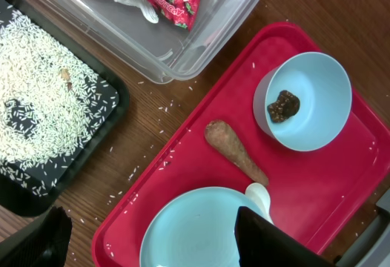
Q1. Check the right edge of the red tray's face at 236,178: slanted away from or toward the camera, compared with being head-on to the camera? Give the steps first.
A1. Normal (right, down, forward): x=0.32, y=0.13, z=-0.94
Result: Away.

